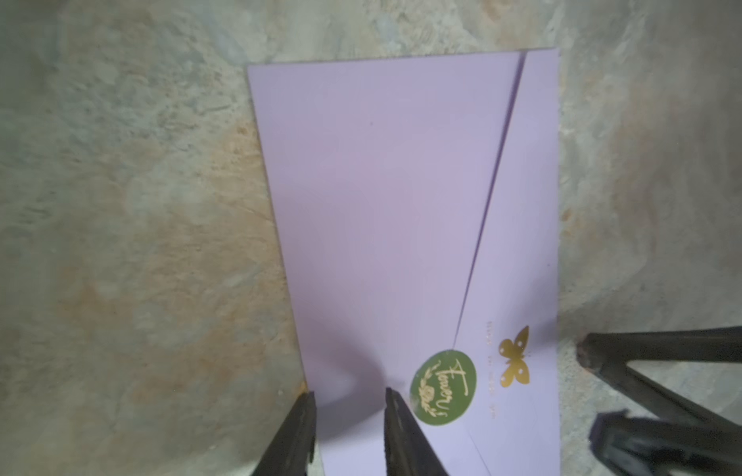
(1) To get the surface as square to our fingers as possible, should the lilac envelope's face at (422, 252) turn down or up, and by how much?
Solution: Turn it 17 degrees down.
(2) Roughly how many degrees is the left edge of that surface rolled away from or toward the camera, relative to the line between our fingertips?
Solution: 13 degrees toward.
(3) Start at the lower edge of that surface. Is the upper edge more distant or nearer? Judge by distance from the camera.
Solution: Nearer.
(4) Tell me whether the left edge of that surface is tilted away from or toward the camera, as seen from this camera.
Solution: Toward.
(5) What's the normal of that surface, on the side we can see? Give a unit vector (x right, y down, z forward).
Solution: [0.30, 0.14, -0.94]
